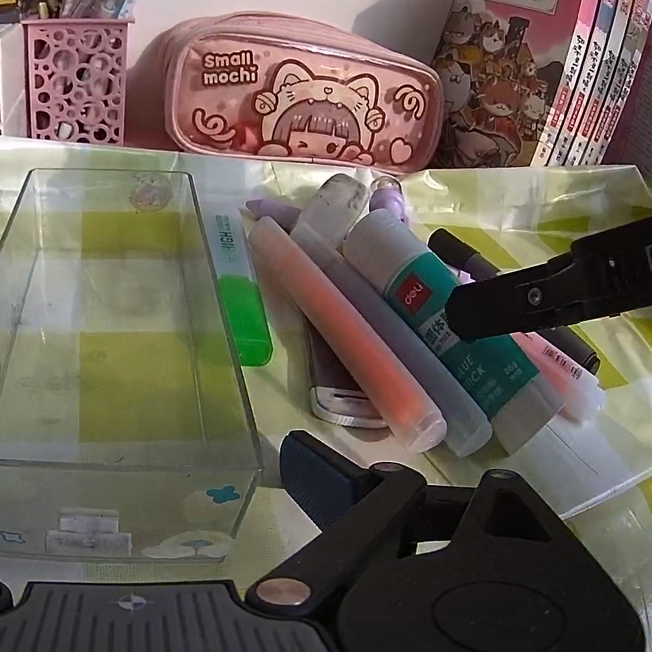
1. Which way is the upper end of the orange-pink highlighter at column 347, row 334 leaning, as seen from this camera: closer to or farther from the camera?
farther from the camera
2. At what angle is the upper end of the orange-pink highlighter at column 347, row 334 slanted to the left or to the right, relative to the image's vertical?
to the left by 40 degrees
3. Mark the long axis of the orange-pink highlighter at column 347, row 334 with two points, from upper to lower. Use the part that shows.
column 252, row 227 and column 436, row 446
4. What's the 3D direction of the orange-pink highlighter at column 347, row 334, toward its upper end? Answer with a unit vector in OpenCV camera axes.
x=-0.50, y=-0.59, z=0.64
